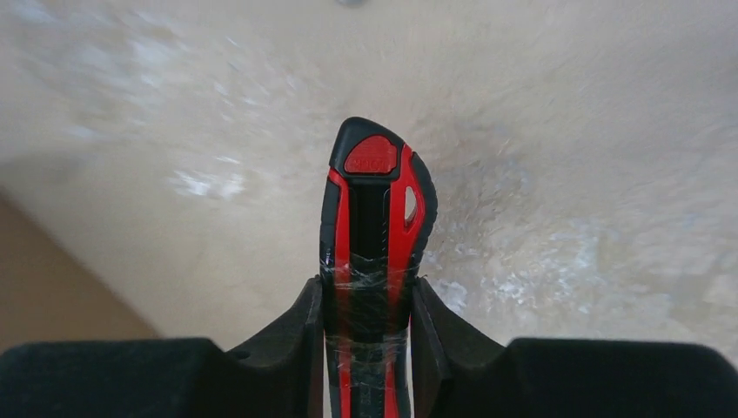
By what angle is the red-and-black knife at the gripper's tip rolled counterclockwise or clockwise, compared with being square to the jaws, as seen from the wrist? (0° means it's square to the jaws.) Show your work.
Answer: Ends: upper 374,117; lower 366,417
Axis, lower to upper (right, down, forward): [0.02, -0.98, -0.20]
Fingers: [0.01, -0.72, 0.70]
Result: clockwise by 2°
